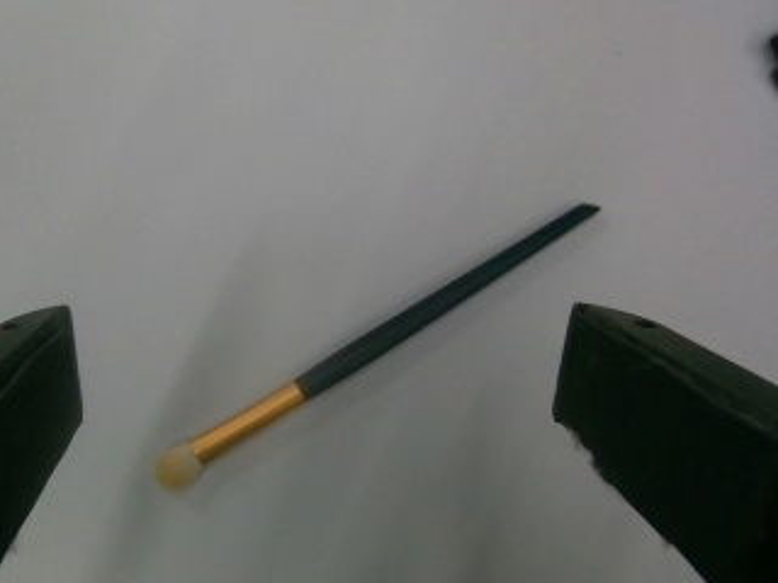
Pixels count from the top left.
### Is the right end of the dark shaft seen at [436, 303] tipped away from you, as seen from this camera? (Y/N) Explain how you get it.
Ends: right [594, 204]; left [300, 389]
Axis, left to right (right, down, forward): (0.81, -0.52, 0.26)
Result: Y

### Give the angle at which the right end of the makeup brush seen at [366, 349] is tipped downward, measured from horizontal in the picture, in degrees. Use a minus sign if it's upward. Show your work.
Ends: right [594, 205]; left [157, 479]
Result: -32

